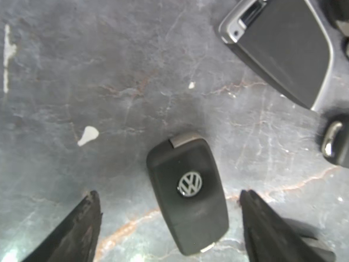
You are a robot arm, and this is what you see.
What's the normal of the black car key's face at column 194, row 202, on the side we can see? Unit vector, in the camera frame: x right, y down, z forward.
[0.27, 0.41, -0.87]
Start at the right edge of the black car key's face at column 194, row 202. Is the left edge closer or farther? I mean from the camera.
Closer
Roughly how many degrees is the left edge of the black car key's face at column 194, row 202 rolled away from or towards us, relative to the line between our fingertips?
15° towards us
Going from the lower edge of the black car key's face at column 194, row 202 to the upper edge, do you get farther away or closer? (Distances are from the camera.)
Closer
